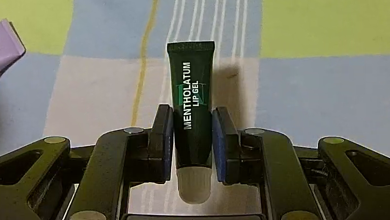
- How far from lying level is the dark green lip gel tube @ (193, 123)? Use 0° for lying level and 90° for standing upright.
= 17°
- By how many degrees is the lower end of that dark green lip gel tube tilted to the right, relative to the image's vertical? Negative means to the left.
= 1
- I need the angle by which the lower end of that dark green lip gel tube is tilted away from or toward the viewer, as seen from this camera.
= 6° away from the viewer
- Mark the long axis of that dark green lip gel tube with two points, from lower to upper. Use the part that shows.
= (195, 204) and (191, 41)
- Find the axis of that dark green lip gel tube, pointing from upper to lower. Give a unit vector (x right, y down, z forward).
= x=0.03, y=1.00, z=0.06
